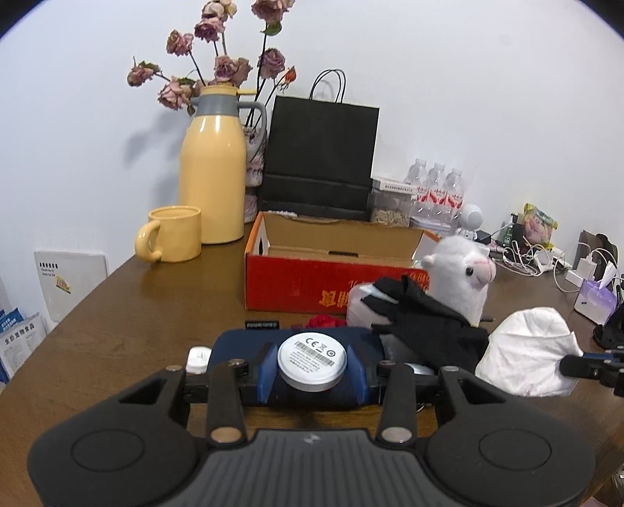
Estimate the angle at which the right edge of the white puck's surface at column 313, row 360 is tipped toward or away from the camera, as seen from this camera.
4 deg away from the camera.
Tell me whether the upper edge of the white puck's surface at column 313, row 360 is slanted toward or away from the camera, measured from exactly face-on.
Away from the camera.
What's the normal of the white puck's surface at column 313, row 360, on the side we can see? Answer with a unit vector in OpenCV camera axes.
[0.05, -0.86, -0.51]
